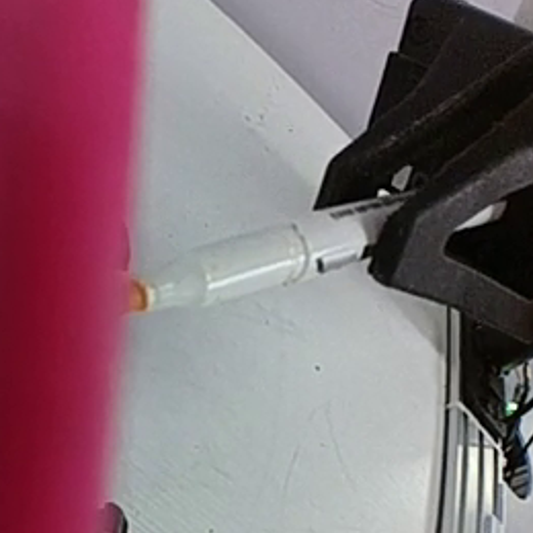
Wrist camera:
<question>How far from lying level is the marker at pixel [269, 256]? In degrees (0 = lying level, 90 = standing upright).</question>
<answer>18°.</answer>
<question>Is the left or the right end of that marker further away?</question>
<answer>Right.</answer>
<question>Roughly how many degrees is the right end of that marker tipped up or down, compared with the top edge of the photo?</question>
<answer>19° up.</answer>
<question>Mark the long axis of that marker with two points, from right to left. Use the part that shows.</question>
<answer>[411, 207] and [128, 303]</answer>
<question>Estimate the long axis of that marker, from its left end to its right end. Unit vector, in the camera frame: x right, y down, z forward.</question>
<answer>x=0.73, y=-0.25, z=0.63</answer>
